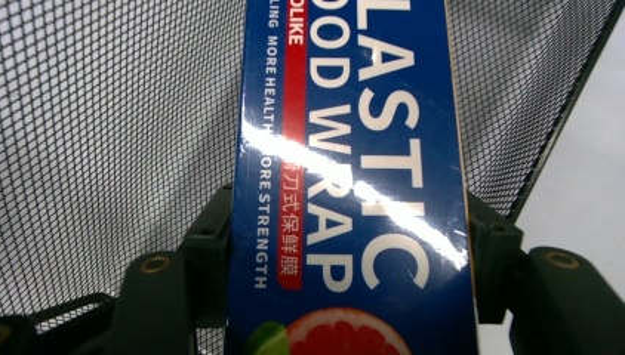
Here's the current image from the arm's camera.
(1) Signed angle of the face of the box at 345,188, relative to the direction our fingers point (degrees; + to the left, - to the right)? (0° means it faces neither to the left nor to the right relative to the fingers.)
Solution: -2
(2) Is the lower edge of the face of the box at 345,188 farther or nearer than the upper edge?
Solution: nearer
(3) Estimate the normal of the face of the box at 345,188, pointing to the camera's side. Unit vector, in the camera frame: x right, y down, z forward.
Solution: [0.04, -0.18, -0.98]
